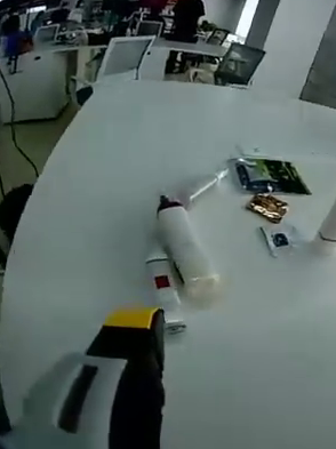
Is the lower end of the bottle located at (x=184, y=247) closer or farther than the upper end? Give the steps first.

Ends: lower (x=210, y=297); upper (x=162, y=195)
Axis, upper to lower (right, down, forward): (0.30, 0.72, -0.62)
Result: closer

